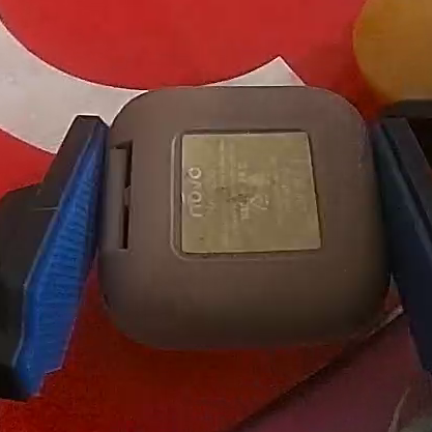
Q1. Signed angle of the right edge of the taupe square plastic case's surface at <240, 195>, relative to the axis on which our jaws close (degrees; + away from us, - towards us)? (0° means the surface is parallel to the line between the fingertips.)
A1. 3

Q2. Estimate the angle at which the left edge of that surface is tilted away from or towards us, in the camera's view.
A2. 4° towards us.

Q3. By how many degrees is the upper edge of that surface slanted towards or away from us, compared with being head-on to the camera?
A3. 22° away from us.

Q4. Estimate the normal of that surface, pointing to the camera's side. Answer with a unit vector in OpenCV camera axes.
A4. (0.03, -0.34, -0.94)

